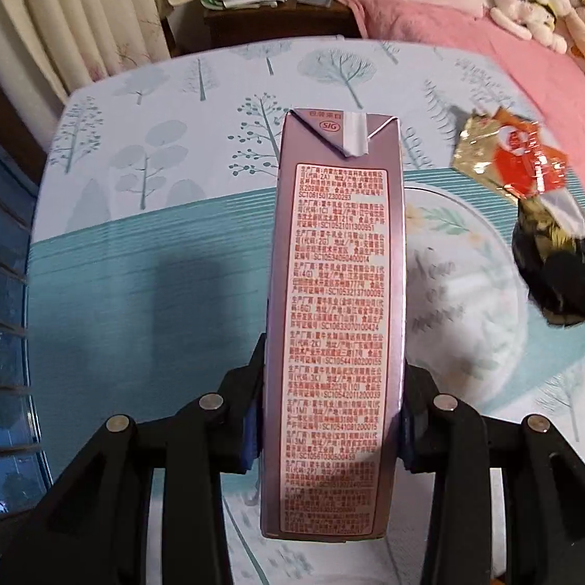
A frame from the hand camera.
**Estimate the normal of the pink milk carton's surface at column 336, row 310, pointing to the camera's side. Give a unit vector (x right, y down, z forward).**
x=-0.03, y=-0.13, z=-0.99

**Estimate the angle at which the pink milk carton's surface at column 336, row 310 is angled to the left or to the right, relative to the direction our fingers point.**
3° right.

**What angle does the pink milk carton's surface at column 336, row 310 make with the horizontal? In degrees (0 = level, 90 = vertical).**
9°.

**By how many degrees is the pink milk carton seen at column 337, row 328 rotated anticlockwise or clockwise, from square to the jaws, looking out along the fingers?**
2° clockwise.

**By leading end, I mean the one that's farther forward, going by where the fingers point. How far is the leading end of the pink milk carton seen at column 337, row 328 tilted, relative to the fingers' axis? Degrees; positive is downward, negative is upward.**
-61

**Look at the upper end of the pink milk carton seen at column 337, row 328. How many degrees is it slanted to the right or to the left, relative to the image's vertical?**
2° right.

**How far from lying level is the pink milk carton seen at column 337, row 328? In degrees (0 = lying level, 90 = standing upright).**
8°.

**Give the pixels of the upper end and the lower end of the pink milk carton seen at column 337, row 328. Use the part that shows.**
column 342, row 109 and column 326, row 543

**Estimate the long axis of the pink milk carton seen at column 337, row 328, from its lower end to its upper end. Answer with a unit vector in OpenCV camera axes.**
x=0.06, y=-0.99, z=0.13

